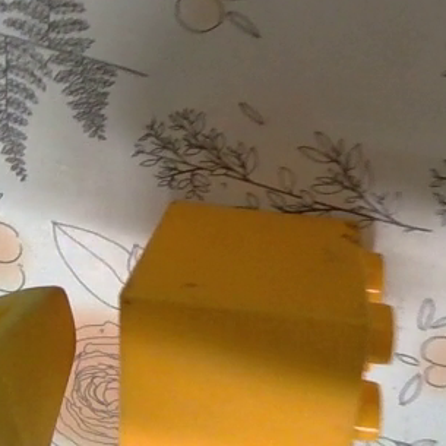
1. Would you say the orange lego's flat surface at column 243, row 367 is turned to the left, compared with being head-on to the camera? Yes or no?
yes
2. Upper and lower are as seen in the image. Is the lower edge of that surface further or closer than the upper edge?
further
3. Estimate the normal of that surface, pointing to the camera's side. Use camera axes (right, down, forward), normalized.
x=-0.15, y=0.44, z=-0.88
